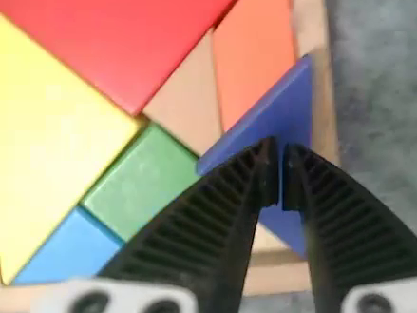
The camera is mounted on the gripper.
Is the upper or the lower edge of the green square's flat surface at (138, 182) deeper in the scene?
Lower
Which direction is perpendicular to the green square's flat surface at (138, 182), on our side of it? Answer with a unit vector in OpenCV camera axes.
(-0.21, 0.23, -0.95)
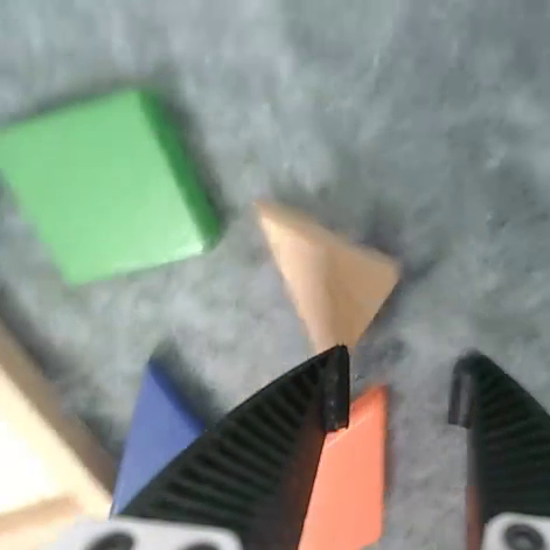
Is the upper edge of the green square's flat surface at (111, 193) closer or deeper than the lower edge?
Closer
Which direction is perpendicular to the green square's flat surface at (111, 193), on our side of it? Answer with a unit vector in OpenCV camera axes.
(-0.22, 0.41, -0.88)
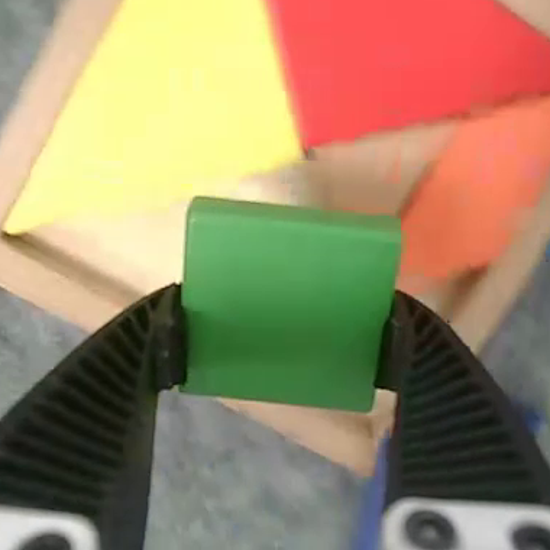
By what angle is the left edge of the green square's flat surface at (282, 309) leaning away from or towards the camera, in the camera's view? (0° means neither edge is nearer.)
Towards by 1°
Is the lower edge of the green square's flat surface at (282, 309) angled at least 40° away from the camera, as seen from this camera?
No
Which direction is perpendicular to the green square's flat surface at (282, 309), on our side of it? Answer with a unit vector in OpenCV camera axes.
(0.00, 0.37, -0.93)
